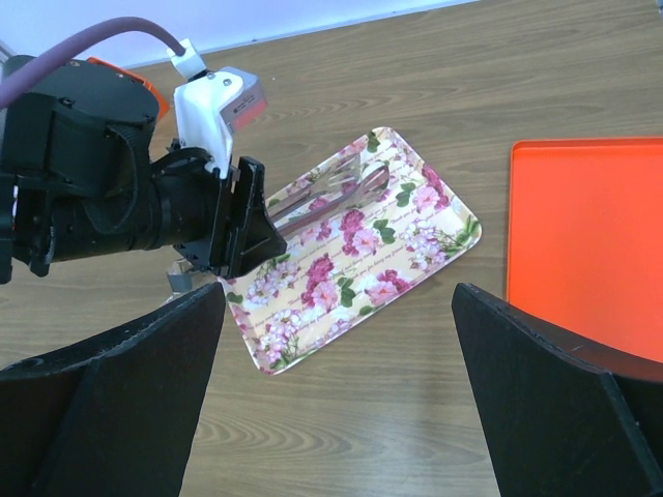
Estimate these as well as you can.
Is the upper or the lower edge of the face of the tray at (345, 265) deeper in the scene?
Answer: upper
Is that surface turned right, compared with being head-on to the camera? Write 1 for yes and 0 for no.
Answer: 0
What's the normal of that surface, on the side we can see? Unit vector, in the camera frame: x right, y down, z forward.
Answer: x=-0.29, y=-0.40, z=-0.87
